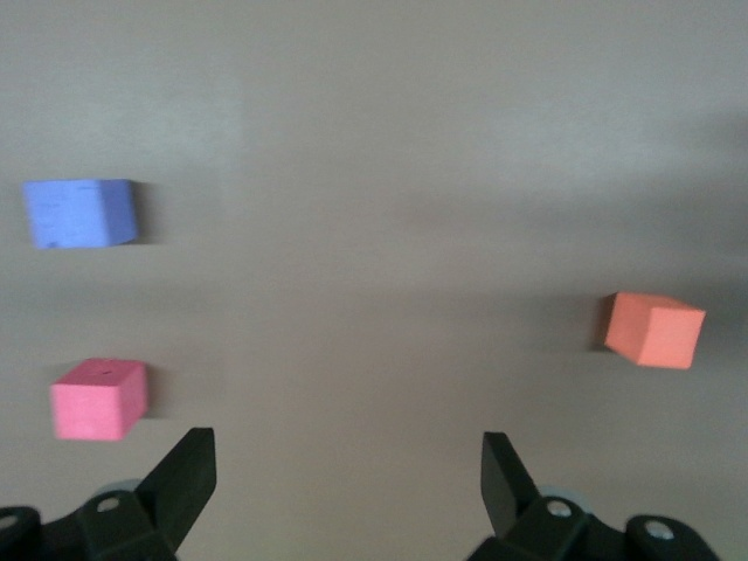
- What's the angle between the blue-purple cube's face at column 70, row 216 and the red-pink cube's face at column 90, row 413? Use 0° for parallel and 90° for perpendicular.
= 2°
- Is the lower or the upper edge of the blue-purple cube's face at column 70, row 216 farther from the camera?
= lower
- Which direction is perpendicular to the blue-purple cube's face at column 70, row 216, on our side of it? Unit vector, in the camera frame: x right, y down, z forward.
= [0.07, 0.25, -0.97]
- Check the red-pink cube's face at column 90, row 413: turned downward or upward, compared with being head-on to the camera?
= down
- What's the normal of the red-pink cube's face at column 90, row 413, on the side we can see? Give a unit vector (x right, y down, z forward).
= [0.03, 0.23, -0.97]
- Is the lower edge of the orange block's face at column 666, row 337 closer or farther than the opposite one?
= farther
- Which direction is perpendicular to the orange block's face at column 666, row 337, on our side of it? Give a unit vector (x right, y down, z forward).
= [0.04, 0.22, -0.97]
